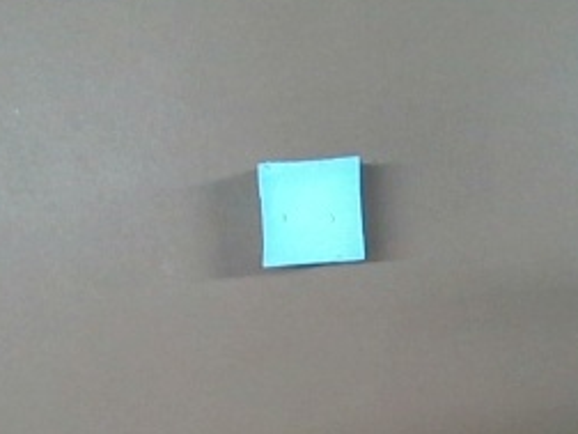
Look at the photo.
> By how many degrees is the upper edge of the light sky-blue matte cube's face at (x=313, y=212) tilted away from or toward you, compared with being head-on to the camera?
0°
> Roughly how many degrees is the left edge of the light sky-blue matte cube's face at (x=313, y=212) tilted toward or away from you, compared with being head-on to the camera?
Toward by 3°
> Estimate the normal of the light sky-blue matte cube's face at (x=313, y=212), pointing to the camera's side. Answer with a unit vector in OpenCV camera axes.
[0.02, 0.00, -1.00]
